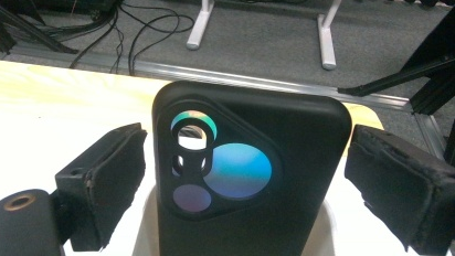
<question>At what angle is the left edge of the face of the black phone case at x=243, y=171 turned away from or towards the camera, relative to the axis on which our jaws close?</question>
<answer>1° away.</answer>
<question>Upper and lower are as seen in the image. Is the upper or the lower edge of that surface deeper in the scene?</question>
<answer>Lower.</answer>
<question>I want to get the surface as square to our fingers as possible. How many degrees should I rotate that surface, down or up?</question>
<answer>Turn it 7° up.</answer>
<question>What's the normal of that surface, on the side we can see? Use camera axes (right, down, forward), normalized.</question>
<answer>(0.01, 0.44, -0.90)</answer>
